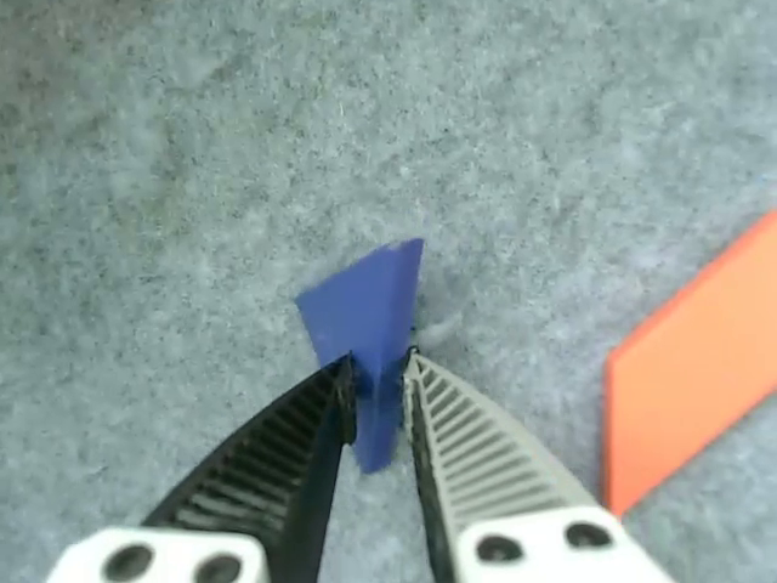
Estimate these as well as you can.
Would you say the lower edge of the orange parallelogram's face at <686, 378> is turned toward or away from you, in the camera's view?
away from me
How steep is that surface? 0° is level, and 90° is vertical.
4°
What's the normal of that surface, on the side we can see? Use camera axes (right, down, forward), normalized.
[-0.21, 0.10, -0.97]
